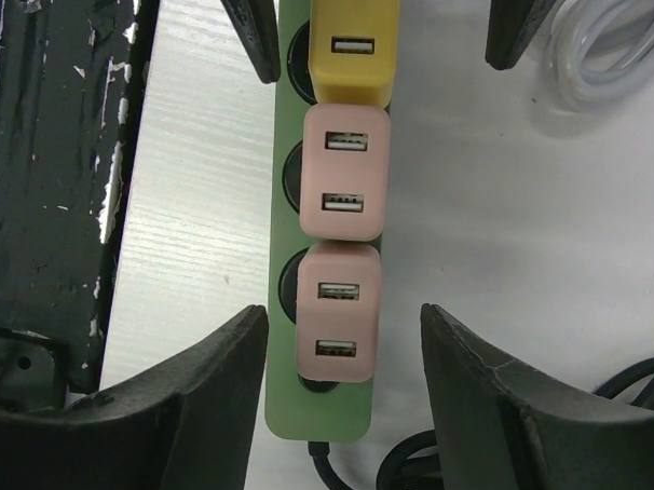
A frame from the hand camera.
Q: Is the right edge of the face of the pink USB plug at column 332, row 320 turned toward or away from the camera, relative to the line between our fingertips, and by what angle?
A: Toward the camera by 1°
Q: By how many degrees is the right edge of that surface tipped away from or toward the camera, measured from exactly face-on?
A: Toward the camera by 3°
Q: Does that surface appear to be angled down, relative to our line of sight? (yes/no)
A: Yes
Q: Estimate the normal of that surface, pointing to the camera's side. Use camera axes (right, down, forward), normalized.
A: x=-0.06, y=0.10, z=-0.99
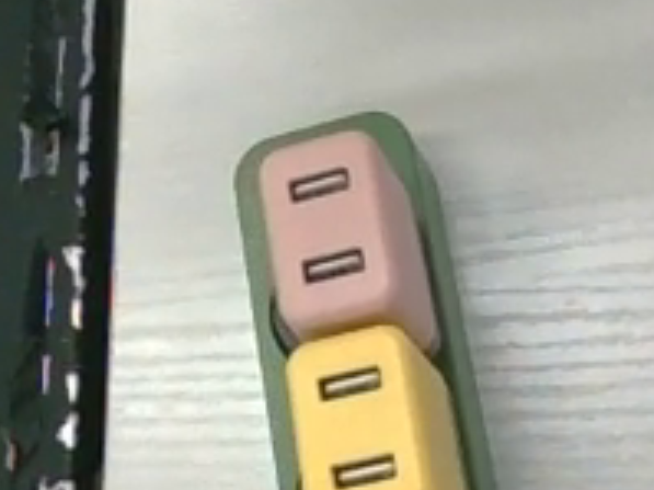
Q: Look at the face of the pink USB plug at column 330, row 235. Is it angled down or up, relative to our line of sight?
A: Up
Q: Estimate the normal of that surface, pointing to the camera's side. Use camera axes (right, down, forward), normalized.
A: x=-0.28, y=-0.32, z=-0.90
